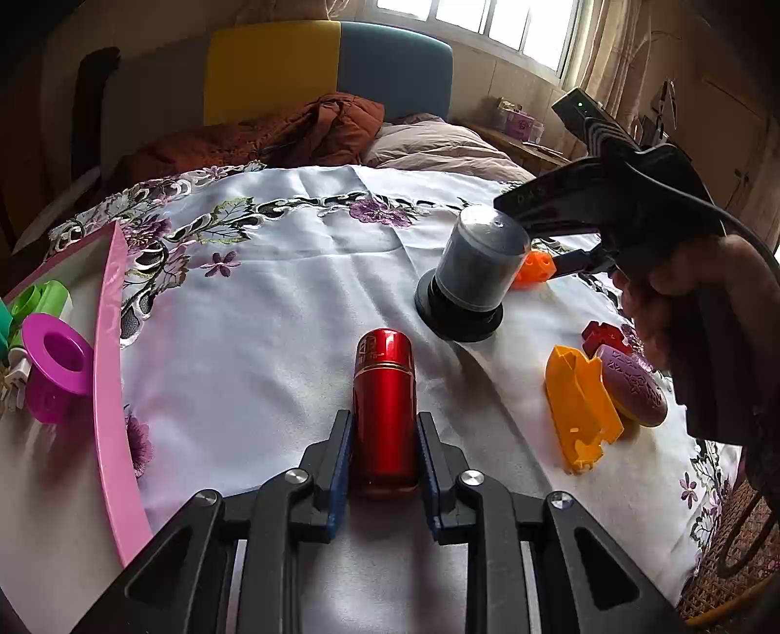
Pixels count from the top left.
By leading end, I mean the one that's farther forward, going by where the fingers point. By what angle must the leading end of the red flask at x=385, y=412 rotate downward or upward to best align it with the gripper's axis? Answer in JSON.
{"turn": "down", "degrees": 39}

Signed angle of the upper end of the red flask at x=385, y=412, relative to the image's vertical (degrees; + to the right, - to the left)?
0

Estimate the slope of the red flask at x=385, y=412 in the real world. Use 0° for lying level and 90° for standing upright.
6 degrees.

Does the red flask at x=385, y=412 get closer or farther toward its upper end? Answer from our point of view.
Farther.

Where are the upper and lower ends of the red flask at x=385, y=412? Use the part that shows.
x=385, y=328 and x=386, y=496

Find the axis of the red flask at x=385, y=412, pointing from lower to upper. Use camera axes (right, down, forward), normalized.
[-0.02, -0.77, 0.64]

